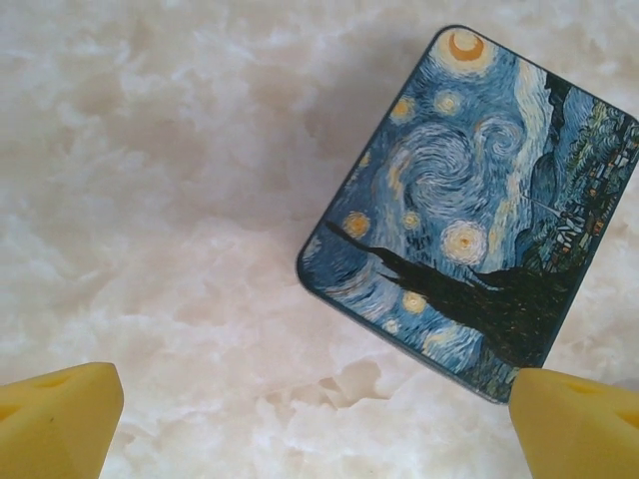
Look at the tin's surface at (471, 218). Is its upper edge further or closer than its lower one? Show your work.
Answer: Normal (right, down, forward): [0.03, -0.19, -0.98]
Result: further
